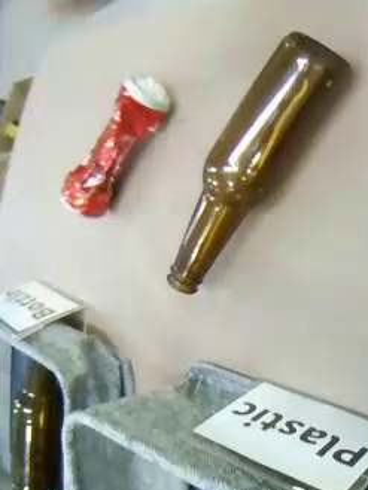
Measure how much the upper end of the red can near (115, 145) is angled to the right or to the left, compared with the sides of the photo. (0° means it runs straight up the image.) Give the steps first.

Ends: upper (159, 82); lower (76, 212)
Result: to the right by 32 degrees

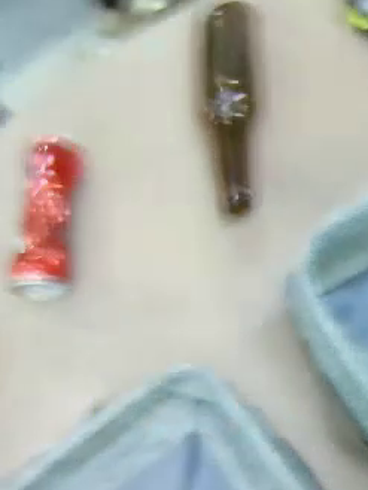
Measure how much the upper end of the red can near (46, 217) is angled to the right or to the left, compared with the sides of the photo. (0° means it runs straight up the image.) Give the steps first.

Ends: upper (60, 137); lower (38, 298)
Result: to the right by 8 degrees

